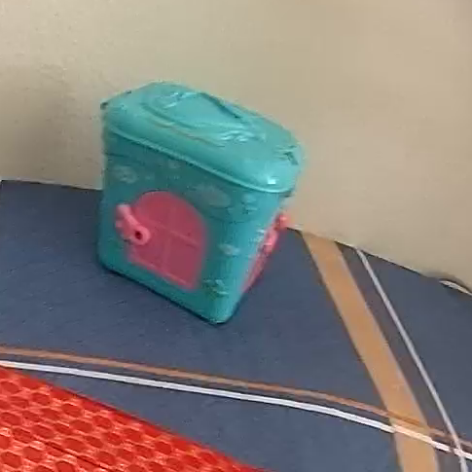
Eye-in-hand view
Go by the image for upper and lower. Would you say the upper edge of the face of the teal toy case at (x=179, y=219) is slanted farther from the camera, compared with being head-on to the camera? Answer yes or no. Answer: No.
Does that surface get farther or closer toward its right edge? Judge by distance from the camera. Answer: Closer.
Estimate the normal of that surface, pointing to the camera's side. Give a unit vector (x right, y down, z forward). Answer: (-0.31, 0.43, -0.85)
